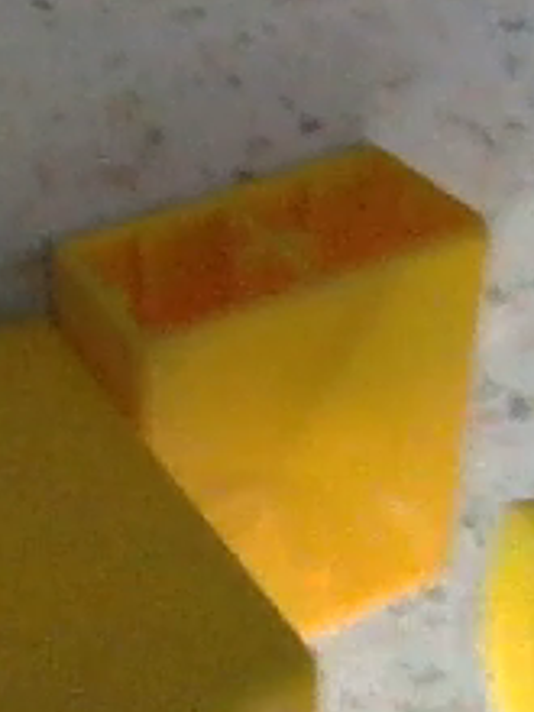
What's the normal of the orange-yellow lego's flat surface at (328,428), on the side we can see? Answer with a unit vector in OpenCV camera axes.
[0.54, 0.53, -0.65]
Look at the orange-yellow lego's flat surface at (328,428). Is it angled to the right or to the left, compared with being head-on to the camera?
right
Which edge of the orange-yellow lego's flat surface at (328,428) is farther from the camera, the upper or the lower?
lower
